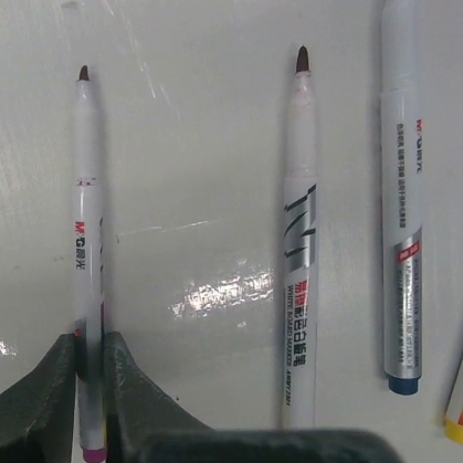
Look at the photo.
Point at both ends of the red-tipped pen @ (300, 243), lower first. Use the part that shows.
(298, 430) and (299, 47)
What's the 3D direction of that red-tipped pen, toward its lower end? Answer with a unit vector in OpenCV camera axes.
(0.04, 0.98, 0.18)
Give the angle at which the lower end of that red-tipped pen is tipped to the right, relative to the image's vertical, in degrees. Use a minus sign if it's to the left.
0
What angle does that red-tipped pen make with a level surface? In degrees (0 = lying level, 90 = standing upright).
3 degrees
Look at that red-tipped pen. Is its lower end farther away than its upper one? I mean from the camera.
yes
